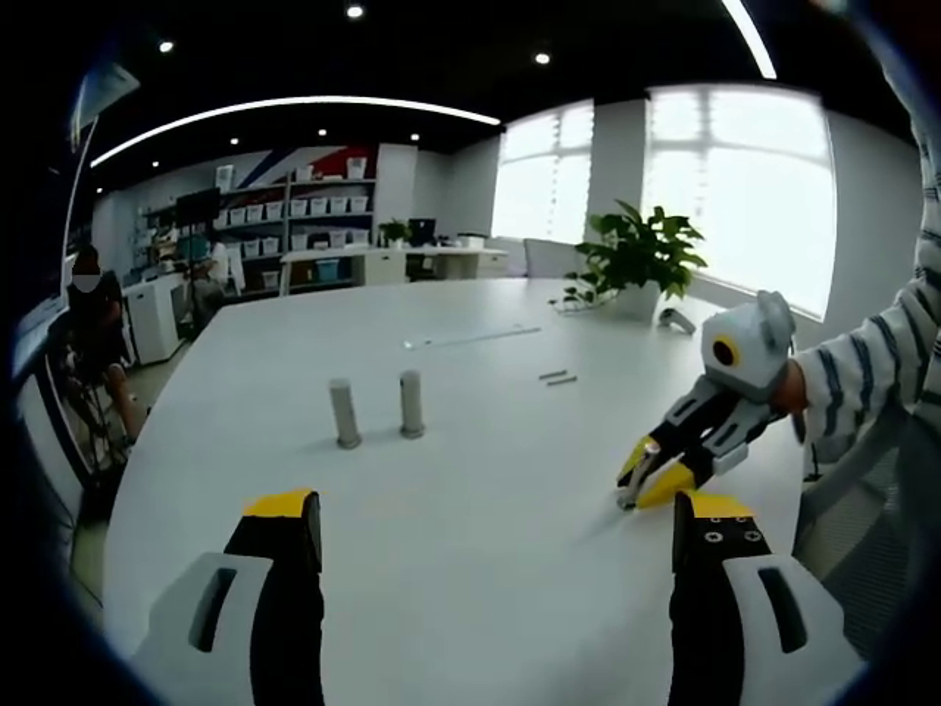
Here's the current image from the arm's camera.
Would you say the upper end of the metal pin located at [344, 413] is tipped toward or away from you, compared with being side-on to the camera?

toward

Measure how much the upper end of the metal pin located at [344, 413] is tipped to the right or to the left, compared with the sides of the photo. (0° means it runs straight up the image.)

left by 11 deg

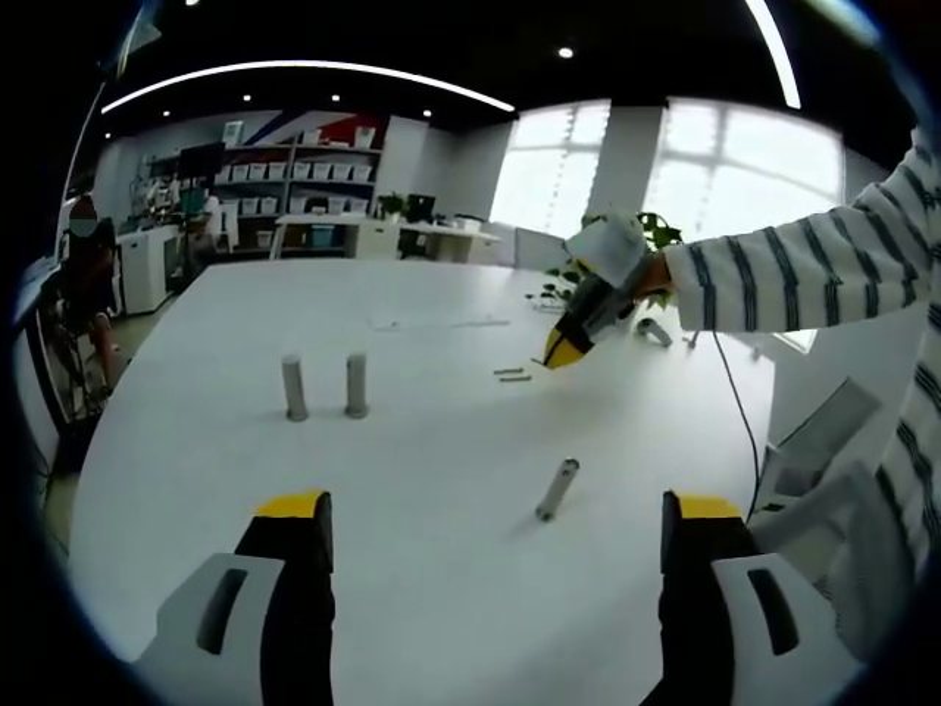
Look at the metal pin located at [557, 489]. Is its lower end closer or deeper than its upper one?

deeper

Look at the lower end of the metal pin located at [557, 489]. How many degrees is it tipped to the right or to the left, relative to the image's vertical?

left by 28 deg

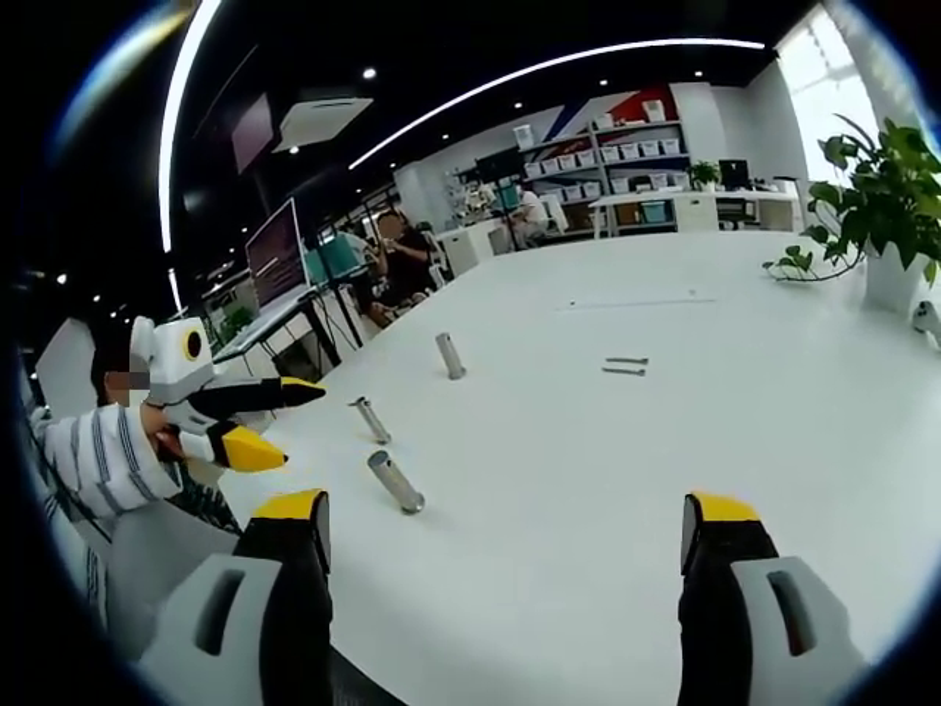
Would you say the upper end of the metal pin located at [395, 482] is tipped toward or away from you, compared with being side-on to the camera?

toward

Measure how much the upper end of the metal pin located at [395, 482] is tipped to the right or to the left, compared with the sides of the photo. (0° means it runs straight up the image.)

left by 39 deg

